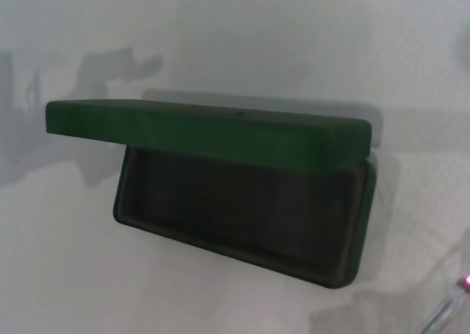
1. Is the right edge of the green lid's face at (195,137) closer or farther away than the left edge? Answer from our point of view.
Closer.
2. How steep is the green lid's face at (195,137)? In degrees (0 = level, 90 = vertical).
6 degrees.
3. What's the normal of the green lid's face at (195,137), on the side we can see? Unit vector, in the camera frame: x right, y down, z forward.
[-0.52, -0.04, -0.85]
